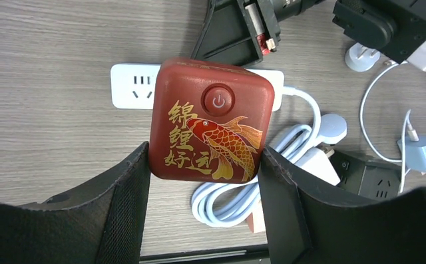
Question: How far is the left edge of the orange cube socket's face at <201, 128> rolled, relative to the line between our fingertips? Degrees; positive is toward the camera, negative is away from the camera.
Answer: 5

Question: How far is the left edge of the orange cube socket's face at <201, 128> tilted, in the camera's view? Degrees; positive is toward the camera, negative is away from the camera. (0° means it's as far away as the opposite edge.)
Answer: 4

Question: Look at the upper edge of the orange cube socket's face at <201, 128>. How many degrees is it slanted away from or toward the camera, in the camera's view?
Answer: Toward by 15°.

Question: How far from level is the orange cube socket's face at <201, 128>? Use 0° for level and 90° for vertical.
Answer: 8°.

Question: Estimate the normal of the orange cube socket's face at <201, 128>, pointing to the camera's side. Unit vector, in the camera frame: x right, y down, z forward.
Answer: (0.11, 0.26, -0.96)

